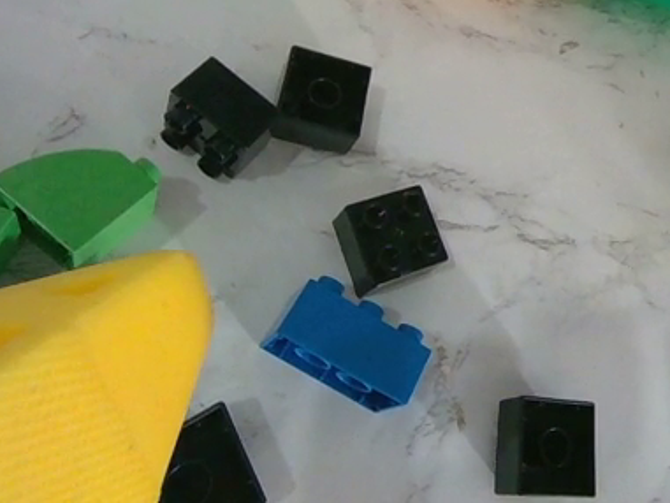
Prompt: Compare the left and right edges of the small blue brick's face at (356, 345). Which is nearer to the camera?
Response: Left

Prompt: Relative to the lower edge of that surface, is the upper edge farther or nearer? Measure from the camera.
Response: Farther

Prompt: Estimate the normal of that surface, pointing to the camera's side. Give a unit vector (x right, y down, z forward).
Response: (0.23, -0.25, -0.94)

